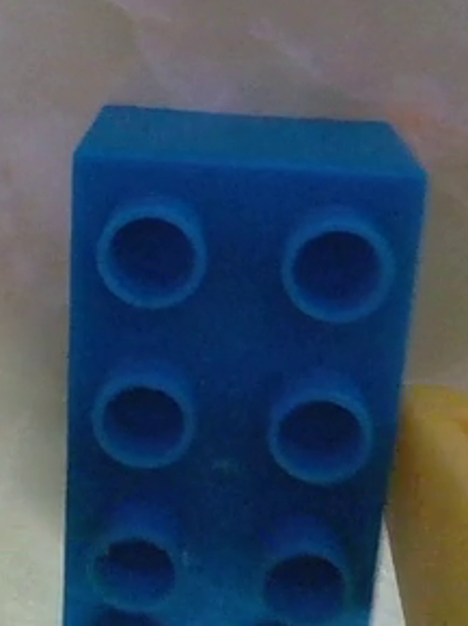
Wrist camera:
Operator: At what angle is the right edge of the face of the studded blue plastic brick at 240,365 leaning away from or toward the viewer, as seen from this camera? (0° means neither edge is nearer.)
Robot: 2 degrees away
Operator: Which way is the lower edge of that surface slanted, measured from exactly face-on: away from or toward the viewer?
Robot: away
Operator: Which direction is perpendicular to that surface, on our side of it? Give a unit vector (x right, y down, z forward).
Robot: (0.02, 0.42, -0.91)
